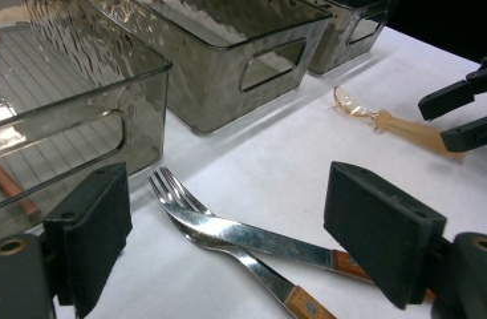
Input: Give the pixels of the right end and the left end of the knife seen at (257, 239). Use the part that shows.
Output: (372, 272) and (160, 210)
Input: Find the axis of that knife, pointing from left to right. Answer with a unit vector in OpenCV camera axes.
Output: x=0.97, y=0.26, z=0.02
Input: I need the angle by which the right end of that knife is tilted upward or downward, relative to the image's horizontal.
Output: Down by 16 degrees
